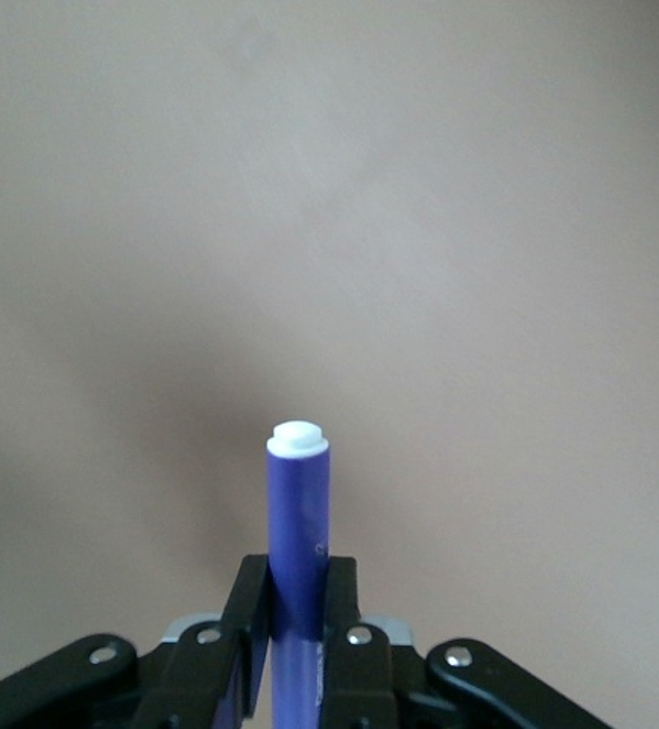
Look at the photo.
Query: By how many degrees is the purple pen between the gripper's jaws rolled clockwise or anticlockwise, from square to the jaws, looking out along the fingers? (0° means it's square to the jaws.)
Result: 3° clockwise
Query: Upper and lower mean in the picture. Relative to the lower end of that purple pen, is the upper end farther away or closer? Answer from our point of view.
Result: closer
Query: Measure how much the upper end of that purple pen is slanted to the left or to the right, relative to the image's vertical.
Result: 1° right
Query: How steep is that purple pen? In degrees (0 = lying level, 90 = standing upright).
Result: 1°
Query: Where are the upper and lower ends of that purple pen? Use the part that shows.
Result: x=301, y=421 and x=295, y=728
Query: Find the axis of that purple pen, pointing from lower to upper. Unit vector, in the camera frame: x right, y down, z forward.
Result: (0.03, -0.99, -0.12)
